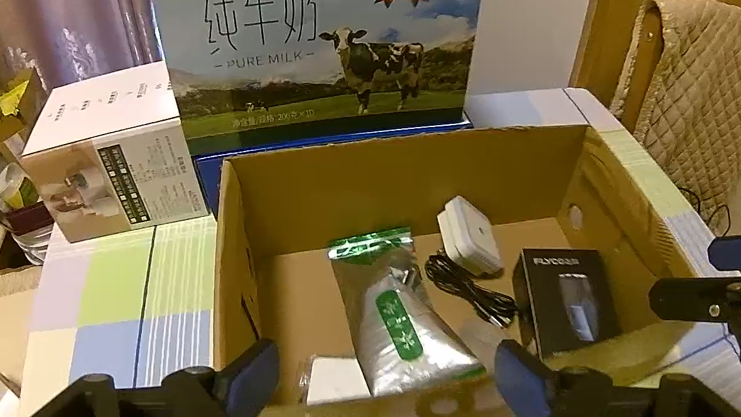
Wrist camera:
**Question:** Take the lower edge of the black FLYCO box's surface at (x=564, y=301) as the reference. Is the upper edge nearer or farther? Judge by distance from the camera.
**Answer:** farther

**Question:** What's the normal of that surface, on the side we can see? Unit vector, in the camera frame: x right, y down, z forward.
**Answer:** x=-0.03, y=-0.70, z=-0.71

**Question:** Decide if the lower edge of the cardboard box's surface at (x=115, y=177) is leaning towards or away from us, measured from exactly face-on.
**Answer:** away

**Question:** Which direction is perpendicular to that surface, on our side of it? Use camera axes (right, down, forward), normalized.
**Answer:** x=0.25, y=0.69, z=-0.67

